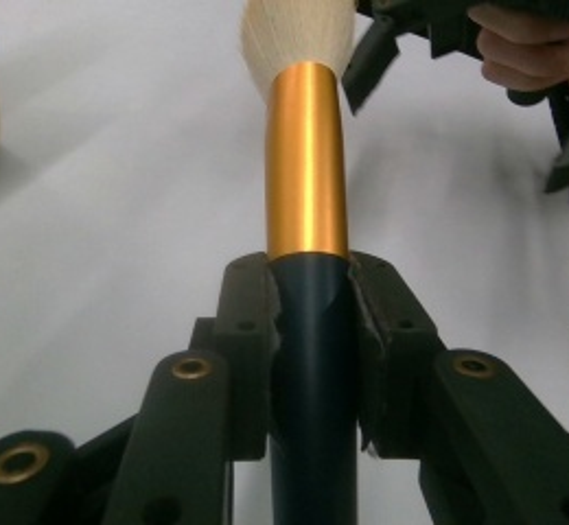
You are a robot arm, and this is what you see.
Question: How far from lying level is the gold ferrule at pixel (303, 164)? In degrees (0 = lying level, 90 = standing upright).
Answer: 26°

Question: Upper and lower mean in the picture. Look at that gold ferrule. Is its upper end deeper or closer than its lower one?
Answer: Deeper

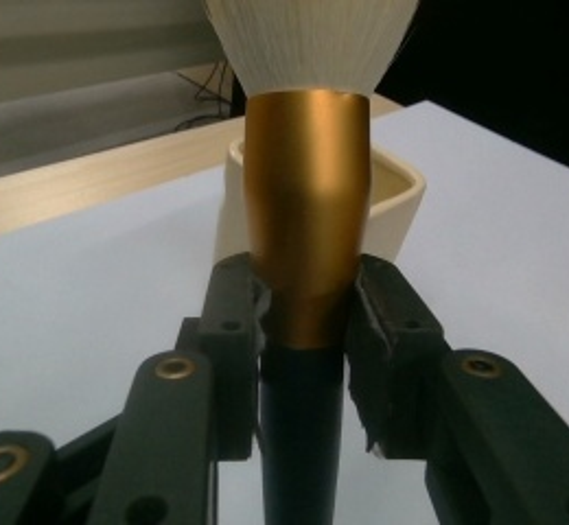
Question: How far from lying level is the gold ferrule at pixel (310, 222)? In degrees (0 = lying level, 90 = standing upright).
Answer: 53°

